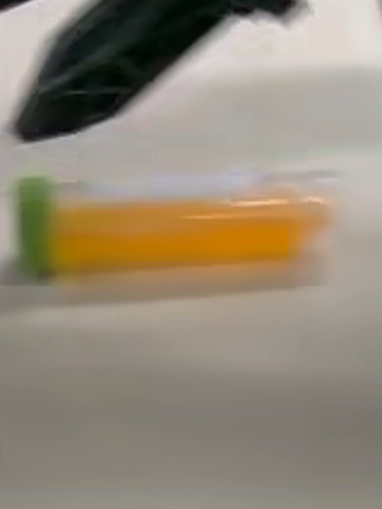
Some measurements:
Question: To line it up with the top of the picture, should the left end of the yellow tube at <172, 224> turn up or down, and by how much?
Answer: turn it 3° up

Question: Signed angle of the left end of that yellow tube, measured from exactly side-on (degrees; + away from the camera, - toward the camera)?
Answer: -6

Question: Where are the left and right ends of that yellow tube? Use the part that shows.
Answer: <18, 232> and <327, 218>

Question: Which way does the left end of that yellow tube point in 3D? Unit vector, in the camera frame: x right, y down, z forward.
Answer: [-0.99, 0.04, -0.13]

